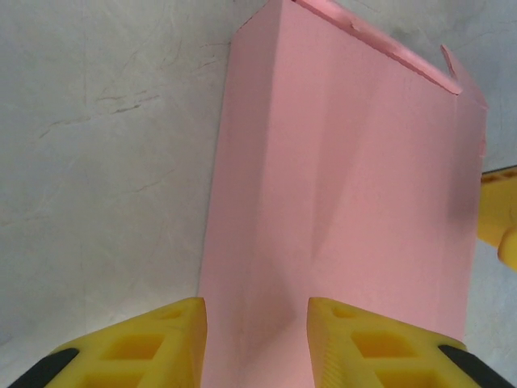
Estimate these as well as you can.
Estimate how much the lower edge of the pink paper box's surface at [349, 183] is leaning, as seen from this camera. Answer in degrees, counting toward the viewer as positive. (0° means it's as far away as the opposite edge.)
-1
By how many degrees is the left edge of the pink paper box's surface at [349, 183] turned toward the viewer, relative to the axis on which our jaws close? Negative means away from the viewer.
33
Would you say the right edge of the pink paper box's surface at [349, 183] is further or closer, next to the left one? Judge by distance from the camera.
further
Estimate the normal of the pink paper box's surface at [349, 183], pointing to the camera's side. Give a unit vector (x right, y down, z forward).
[0.56, 0.03, -0.83]
